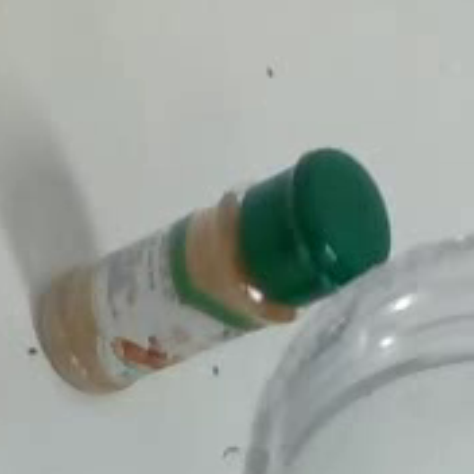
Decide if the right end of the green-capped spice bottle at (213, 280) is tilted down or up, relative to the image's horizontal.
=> up
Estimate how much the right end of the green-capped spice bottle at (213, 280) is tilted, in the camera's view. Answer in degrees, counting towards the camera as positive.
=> 37
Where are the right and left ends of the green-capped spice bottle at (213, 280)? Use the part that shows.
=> (383, 202) and (47, 356)
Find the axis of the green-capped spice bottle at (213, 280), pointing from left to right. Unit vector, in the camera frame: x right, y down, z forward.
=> x=0.74, y=-0.34, z=-0.58
